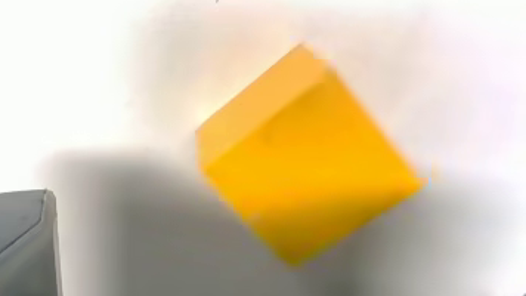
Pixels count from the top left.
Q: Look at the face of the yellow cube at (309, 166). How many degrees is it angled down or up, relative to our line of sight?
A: 20 degrees down
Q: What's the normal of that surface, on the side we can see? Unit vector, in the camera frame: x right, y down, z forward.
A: [0.11, 0.31, -0.94]
